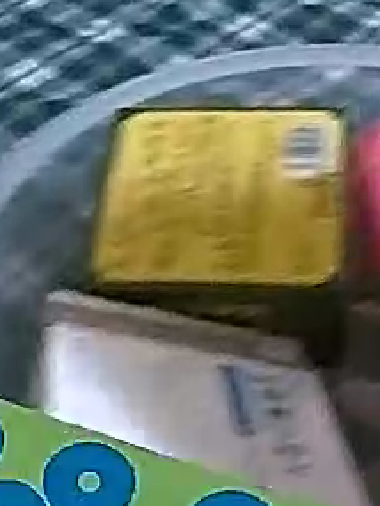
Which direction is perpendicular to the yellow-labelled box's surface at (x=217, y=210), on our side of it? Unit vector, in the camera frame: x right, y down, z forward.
[-0.11, -0.63, -0.77]
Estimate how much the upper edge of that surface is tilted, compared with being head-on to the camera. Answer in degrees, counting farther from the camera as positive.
42
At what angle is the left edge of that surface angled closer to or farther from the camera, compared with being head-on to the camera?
7° farther.
